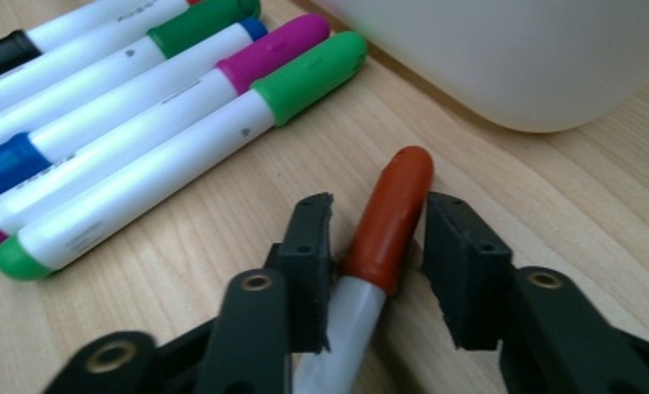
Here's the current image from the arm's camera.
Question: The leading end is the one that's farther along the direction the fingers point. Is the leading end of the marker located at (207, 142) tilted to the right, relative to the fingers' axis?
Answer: yes

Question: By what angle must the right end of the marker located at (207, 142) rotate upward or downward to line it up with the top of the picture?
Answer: turn it 33° downward

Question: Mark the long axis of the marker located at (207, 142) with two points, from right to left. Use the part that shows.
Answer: (364, 41) and (5, 272)

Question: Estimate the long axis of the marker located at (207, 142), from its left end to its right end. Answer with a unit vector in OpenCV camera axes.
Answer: x=0.77, y=-0.60, z=0.23

